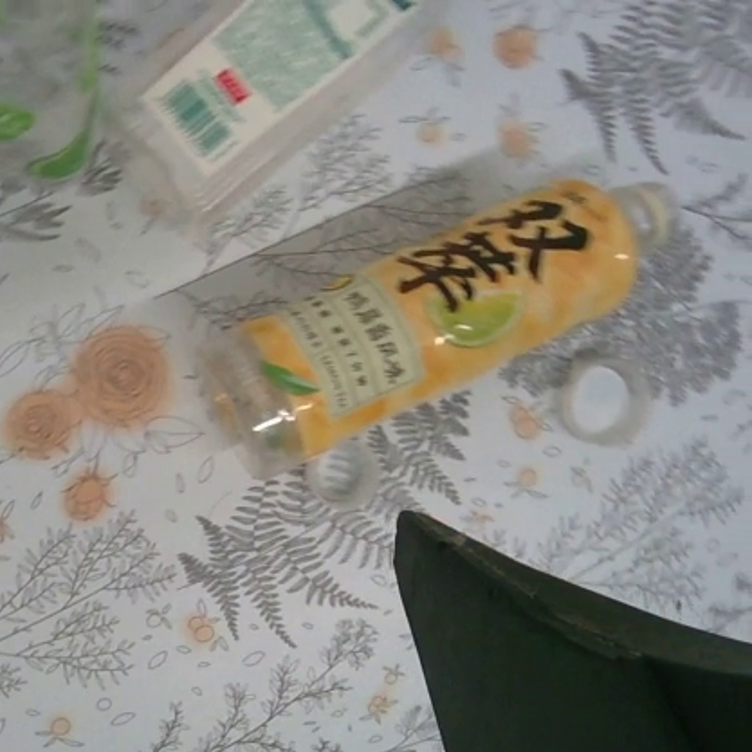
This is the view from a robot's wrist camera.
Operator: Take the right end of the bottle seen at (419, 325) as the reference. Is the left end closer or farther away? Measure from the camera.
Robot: closer
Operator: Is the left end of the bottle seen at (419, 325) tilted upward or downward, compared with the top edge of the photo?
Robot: down
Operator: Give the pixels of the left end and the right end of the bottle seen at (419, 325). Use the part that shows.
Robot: (216, 423) and (674, 203)
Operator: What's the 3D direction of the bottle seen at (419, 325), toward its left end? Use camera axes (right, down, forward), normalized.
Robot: [-0.84, 0.41, -0.35]
